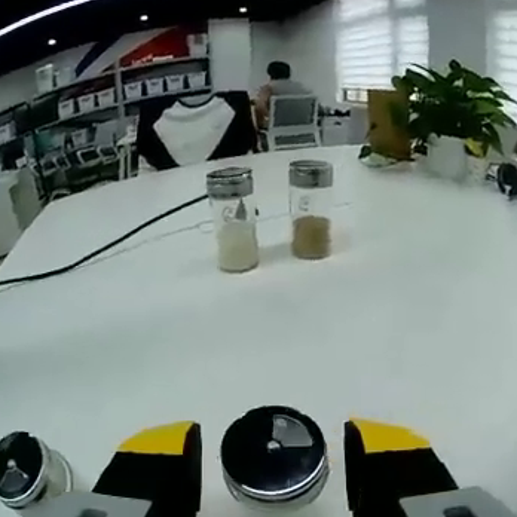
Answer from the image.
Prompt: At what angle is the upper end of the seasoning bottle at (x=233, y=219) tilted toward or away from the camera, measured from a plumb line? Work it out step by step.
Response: Ends: upper (x=227, y=167); lower (x=240, y=271)
Axis, lower to upper (right, down, forward): [-0.08, -0.86, -0.50]
Up: [-0.08, -0.87, -0.49]
Result: 1 deg toward

